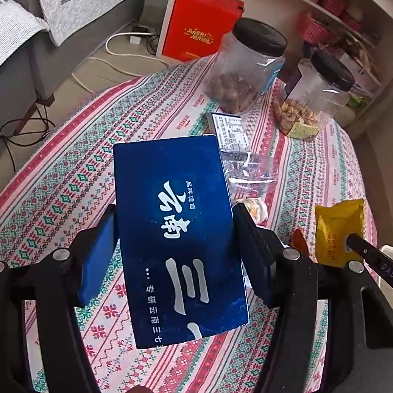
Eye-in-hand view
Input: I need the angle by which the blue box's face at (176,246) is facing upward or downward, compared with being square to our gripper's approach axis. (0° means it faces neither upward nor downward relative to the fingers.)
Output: 44 deg upward
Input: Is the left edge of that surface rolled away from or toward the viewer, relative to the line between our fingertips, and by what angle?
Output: 3 deg toward the viewer
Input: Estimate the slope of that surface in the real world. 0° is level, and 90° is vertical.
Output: 11 deg
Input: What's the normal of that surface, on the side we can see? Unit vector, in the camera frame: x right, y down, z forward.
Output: (0.15, -0.30, -0.94)
